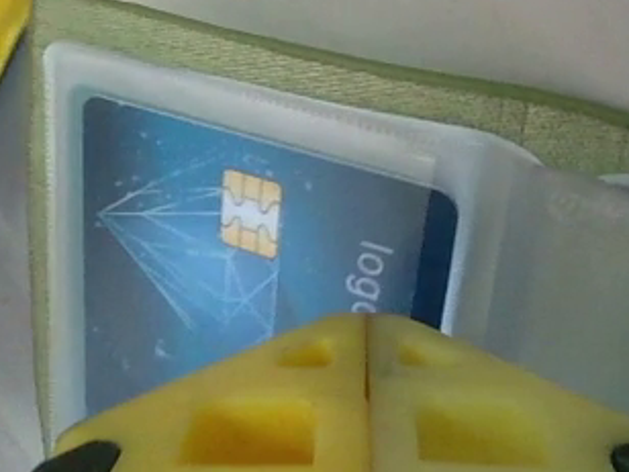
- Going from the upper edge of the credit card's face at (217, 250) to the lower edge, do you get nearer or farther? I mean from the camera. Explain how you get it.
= Normal (right, down, forward): x=-0.51, y=0.39, z=-0.77
Result: Farther.
